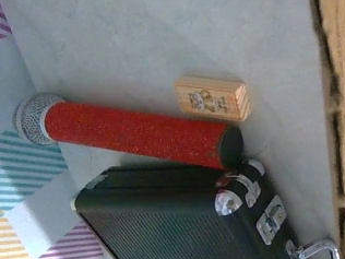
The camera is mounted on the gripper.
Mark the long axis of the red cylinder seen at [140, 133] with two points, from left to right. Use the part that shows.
[14, 113] and [242, 149]
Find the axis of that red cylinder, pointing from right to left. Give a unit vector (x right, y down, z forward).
x=-0.79, y=-0.12, z=0.60
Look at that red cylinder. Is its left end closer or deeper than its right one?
Deeper.
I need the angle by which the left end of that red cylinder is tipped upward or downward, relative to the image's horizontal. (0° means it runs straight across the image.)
Up by 9°.
